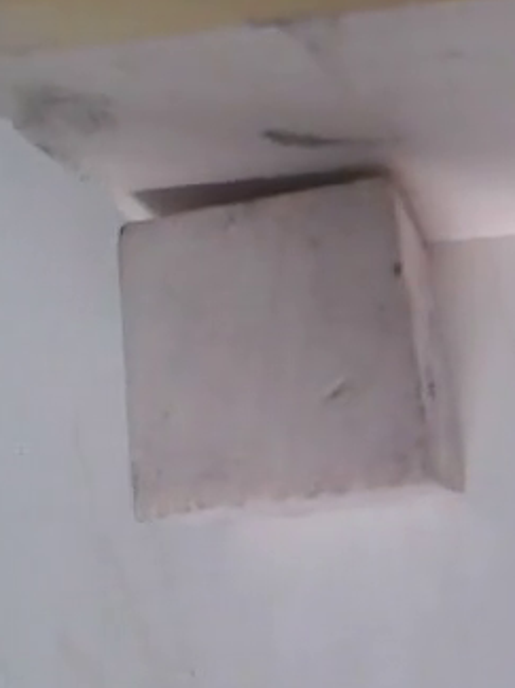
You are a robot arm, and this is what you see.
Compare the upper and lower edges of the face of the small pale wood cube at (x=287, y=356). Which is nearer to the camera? the lower edge
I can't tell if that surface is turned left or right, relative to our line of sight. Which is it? left
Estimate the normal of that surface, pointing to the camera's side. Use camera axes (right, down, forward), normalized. x=-0.28, y=-0.17, z=-0.95
